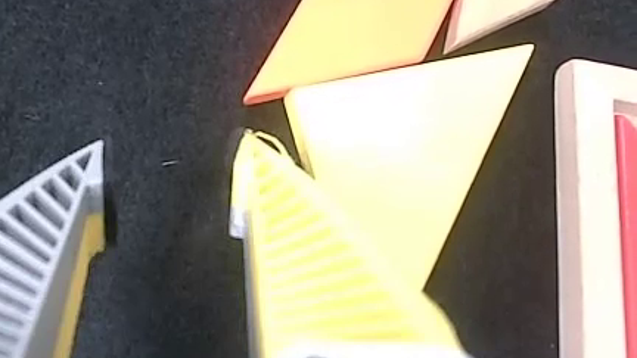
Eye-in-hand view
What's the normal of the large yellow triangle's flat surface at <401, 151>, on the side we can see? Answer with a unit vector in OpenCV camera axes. [0.29, -0.20, -0.94]
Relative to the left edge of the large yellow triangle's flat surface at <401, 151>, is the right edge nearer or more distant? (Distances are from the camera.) more distant
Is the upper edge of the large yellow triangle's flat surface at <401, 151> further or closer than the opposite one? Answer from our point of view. further
